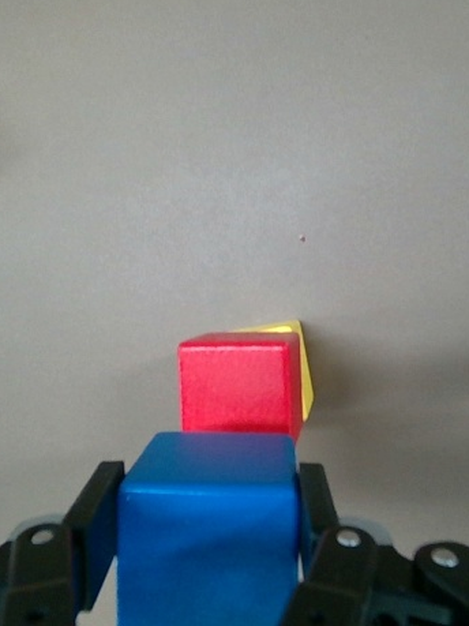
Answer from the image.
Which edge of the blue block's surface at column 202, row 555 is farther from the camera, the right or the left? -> Left
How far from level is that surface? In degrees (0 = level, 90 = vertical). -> 7 degrees
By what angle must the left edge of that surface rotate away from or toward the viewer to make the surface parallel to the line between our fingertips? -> Turn it 5 degrees toward the viewer
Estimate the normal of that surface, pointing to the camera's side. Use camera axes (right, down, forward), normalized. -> (-0.10, 0.02, -0.99)
